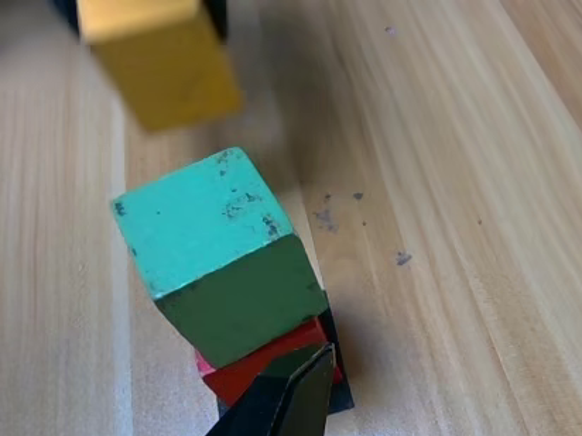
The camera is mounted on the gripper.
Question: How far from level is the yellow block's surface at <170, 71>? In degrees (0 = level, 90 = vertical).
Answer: 89 deg.

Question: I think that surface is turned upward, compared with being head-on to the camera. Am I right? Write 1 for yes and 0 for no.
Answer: 0

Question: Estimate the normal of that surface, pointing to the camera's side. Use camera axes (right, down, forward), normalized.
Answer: (0.22, 0.66, -0.72)

